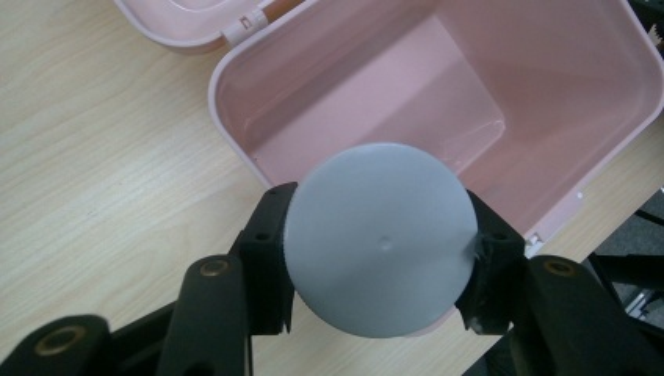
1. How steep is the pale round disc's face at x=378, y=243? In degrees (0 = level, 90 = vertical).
9 degrees
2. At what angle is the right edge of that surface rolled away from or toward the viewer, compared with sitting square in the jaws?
away from the viewer by 3 degrees
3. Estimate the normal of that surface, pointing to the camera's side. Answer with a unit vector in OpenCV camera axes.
(0.06, -0.04, -1.00)
